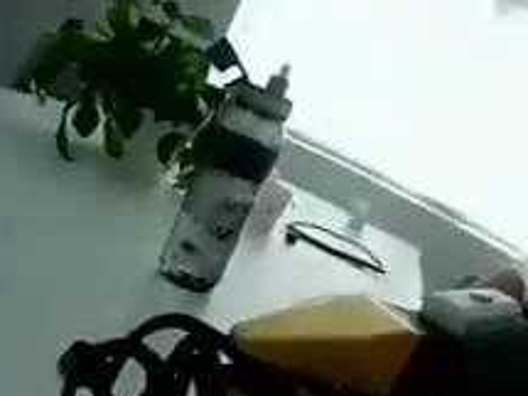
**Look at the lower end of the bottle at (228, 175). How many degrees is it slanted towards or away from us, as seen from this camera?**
Away by 7 degrees.

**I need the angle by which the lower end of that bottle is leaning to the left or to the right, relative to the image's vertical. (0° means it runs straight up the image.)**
Left by 22 degrees.

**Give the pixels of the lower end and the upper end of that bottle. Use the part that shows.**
(182, 286) and (273, 63)

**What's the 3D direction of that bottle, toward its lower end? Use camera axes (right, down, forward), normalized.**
(-0.39, 0.91, 0.12)

